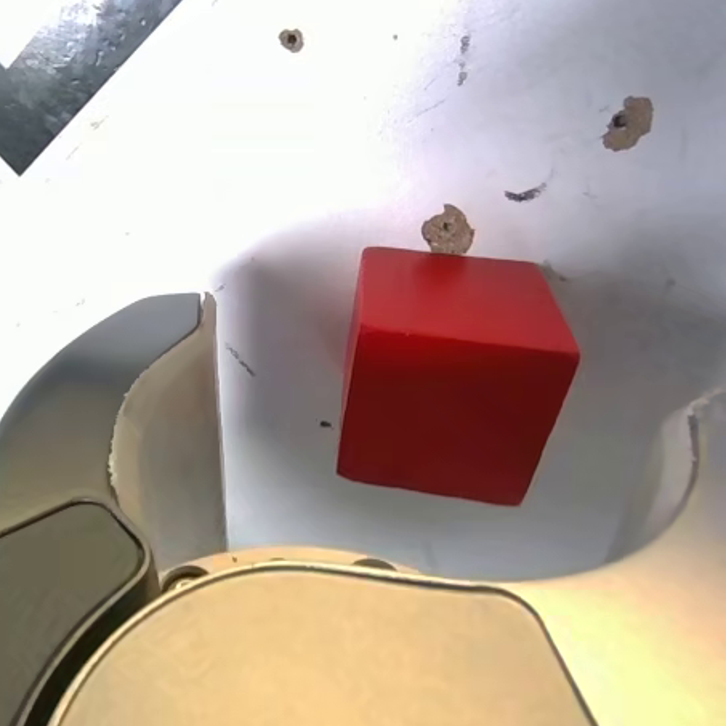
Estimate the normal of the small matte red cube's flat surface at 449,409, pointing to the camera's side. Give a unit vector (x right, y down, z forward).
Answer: (-0.04, 0.49, -0.87)
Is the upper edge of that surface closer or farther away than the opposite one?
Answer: Closer.
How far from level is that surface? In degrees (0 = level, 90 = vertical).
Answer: 3°.
